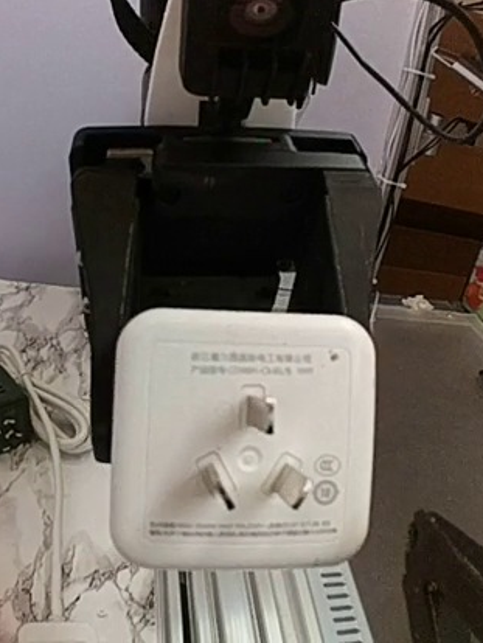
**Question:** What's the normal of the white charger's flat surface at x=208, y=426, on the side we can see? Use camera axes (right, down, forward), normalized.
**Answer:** [0.13, -0.12, -0.98]

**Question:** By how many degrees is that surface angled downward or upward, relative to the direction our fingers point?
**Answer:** 36 deg upward

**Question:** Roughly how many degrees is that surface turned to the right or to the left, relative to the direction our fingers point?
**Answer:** 2 deg to the right

